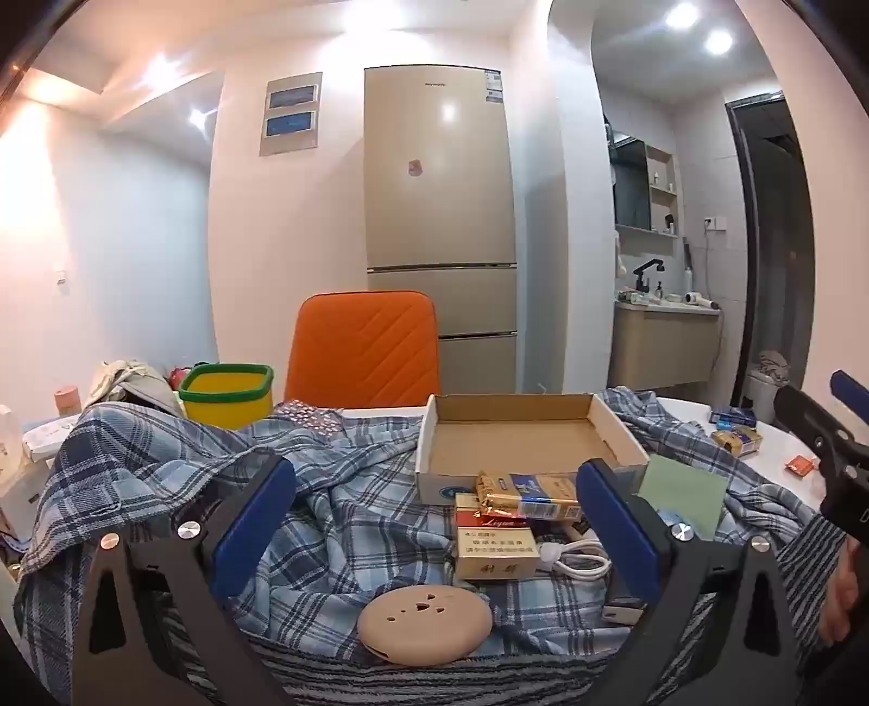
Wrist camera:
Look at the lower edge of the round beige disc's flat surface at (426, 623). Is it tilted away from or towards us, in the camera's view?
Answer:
Towards us
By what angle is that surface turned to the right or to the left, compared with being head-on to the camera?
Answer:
6° to the left
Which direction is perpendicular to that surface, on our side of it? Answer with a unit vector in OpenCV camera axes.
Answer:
[-0.07, -0.99, 0.09]
